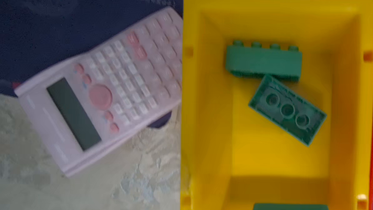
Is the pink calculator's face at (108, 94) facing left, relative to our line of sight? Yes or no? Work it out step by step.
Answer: Normal (right, down, forward): (-0.40, -0.06, -0.92)
Result: yes
